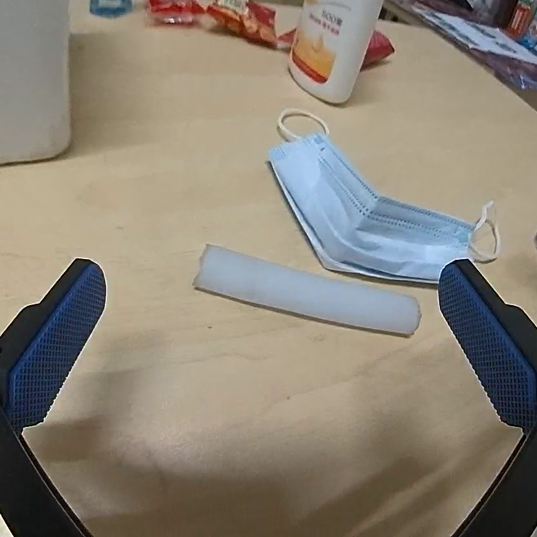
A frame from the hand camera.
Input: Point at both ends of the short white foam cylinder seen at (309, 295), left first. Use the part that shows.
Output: (198, 265) and (421, 317)
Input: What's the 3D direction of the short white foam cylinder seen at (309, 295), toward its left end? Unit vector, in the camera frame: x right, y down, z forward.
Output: x=-0.96, y=-0.26, z=-0.07
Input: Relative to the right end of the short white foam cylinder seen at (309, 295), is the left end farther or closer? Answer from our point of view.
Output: Closer
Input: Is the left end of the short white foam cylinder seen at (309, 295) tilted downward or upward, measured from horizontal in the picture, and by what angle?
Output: Upward by 13 degrees
